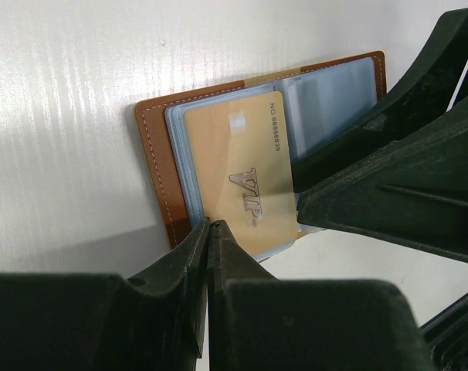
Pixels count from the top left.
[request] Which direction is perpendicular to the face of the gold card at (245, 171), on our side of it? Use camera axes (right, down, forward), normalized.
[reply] (0.45, 0.21, -0.87)
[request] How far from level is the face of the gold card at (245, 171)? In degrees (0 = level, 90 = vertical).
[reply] 7 degrees
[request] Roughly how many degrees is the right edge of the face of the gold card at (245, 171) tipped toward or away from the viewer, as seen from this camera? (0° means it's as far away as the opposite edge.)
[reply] 30 degrees away
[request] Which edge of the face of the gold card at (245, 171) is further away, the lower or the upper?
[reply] lower
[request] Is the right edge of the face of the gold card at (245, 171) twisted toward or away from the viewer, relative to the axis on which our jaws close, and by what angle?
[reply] 25 degrees away
